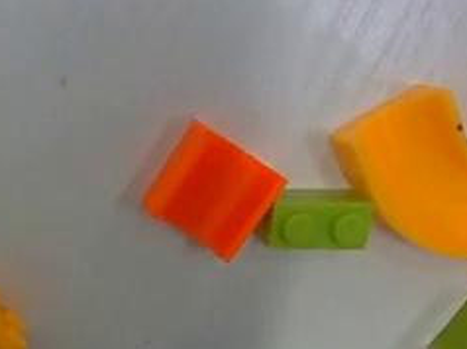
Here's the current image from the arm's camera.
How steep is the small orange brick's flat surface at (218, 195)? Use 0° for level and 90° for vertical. 13 degrees.
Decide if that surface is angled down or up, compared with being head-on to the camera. Down.
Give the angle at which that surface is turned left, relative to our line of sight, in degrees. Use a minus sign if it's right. -2
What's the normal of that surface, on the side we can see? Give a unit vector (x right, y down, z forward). [0.05, 0.13, -0.99]
